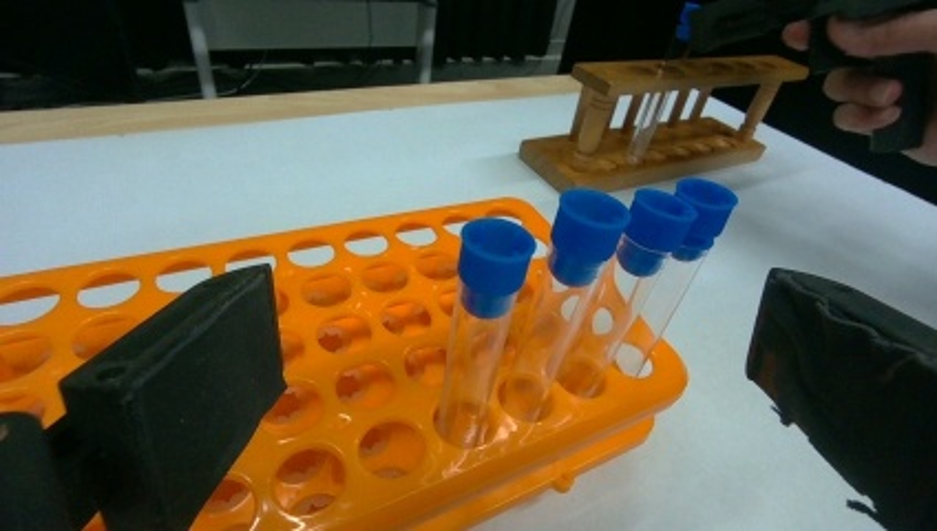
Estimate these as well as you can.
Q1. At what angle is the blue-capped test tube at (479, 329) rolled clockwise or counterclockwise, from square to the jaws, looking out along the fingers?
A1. 7° CW

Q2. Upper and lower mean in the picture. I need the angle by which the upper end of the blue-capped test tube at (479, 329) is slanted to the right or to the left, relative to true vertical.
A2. 2° left

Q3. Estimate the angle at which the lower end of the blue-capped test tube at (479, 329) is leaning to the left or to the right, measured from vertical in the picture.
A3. 11° left

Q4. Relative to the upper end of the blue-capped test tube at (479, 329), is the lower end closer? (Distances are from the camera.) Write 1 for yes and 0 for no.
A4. 0

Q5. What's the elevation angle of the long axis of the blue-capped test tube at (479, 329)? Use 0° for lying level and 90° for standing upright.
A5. 88°

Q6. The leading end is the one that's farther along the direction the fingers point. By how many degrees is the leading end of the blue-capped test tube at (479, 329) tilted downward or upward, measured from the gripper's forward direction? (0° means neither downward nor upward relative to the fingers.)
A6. 69° down

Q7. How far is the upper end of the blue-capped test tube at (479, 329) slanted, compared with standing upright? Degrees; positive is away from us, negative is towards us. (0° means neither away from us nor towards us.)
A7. 2

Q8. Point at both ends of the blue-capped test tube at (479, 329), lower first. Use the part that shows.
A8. (456, 445) and (500, 219)

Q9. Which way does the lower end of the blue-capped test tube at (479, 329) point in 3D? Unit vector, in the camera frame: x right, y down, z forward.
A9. [-0.12, 0.78, 0.62]

